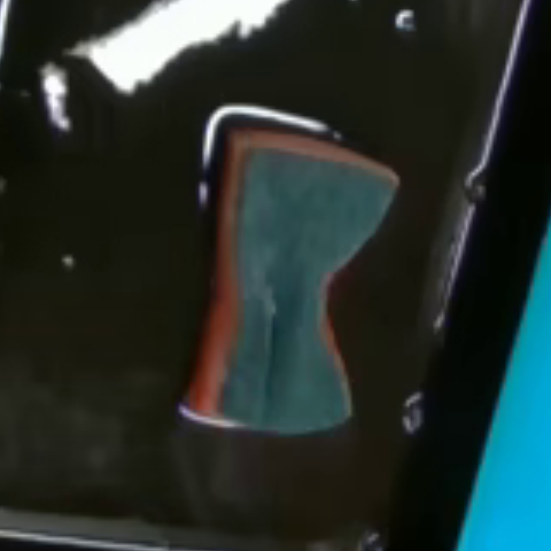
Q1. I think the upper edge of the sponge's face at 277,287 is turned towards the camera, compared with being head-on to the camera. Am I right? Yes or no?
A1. yes

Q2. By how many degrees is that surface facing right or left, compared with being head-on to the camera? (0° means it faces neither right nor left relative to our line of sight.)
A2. right by 15 degrees

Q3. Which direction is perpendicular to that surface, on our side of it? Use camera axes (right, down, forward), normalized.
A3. x=0.24, y=0.23, z=-0.94

